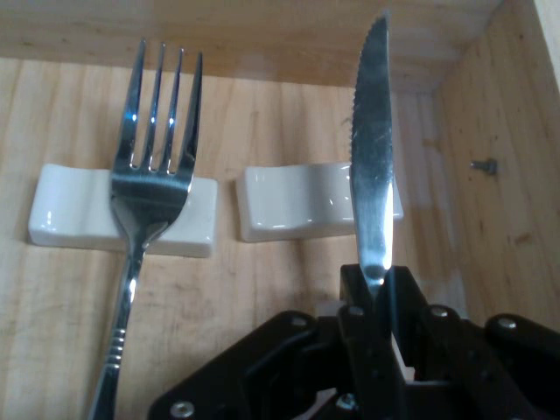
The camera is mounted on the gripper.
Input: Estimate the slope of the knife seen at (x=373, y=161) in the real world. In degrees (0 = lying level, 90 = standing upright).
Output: 18 degrees.
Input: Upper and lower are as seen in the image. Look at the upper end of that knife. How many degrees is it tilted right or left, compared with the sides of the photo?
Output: 0 degrees.
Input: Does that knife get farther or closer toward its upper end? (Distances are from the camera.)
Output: Farther.
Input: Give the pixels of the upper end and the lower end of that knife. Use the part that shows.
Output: (x=372, y=16) and (x=374, y=297)
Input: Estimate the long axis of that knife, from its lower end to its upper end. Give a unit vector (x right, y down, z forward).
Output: x=0.01, y=-1.00, z=0.09
